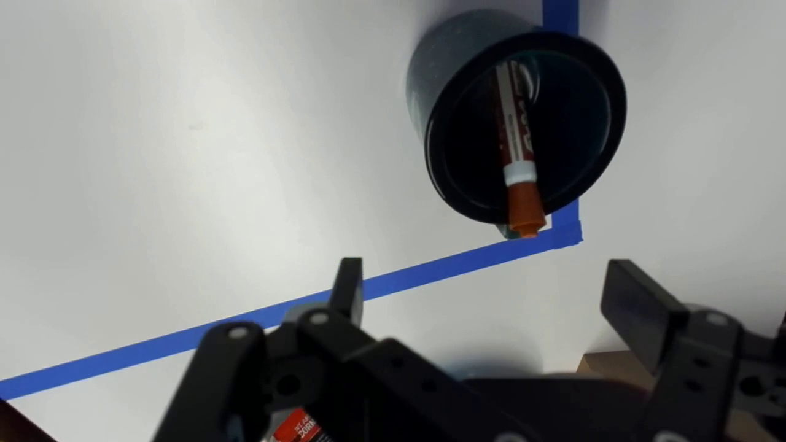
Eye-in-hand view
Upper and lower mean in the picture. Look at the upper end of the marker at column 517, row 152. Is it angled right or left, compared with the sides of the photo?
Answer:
left
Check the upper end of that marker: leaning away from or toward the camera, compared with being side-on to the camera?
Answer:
away from the camera
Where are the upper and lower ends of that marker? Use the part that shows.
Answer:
column 503, row 63 and column 529, row 237
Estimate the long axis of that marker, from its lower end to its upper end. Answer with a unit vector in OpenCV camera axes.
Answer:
[-0.07, -0.97, 0.24]
